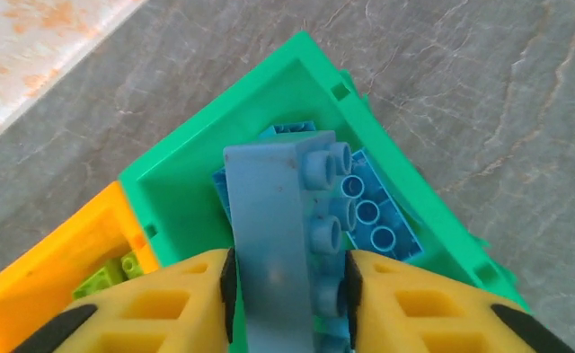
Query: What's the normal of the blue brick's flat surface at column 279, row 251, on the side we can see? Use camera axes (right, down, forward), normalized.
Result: [-0.27, 0.26, -0.93]
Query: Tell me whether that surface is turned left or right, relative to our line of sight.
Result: Left
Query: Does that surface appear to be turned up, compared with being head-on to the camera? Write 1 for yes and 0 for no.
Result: 0
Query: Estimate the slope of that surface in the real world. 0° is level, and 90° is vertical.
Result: 17 deg
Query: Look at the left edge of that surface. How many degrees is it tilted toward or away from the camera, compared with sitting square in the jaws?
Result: Away from the camera by 15 deg
